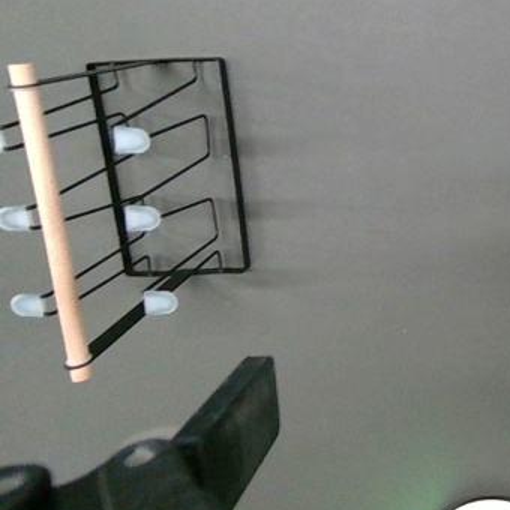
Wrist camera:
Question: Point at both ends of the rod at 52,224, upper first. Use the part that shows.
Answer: 20,64 and 83,381

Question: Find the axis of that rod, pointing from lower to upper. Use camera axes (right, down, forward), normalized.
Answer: x=-0.11, y=-0.93, z=-0.36

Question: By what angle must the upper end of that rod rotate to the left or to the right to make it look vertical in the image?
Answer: turn it 11 degrees to the right

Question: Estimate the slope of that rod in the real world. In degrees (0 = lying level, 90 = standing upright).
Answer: 0 degrees

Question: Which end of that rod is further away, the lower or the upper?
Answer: the lower end

